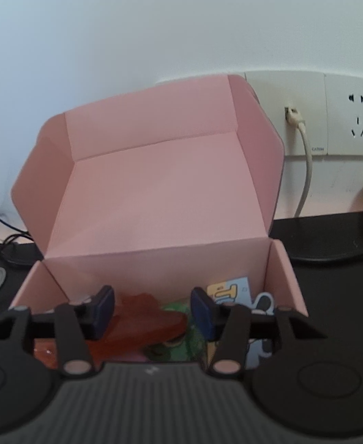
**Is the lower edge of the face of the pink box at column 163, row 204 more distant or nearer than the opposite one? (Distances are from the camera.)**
nearer

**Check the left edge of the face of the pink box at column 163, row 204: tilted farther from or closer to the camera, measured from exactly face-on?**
farther

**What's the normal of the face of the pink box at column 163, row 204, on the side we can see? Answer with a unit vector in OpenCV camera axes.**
(-0.16, -0.56, -0.82)

